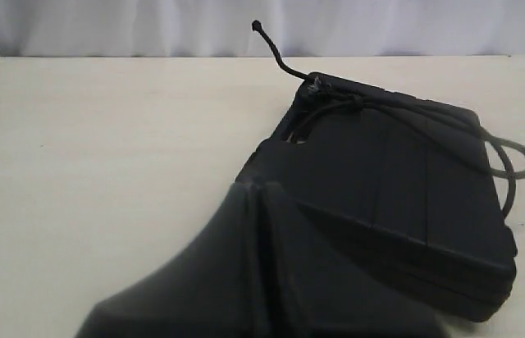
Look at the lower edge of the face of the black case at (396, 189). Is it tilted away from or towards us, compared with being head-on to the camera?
towards us
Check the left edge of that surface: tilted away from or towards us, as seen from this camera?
towards us
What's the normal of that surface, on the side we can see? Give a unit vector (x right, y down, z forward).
(0.09, -0.77, -0.63)
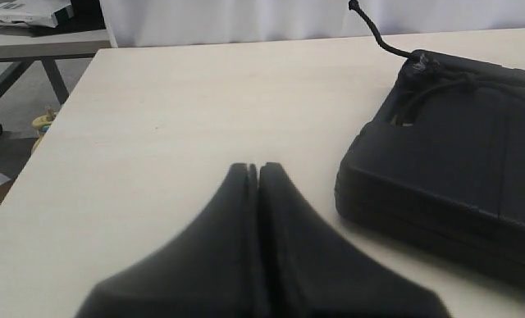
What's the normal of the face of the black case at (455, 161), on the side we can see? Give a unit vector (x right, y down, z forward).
(-0.04, -0.76, -0.65)
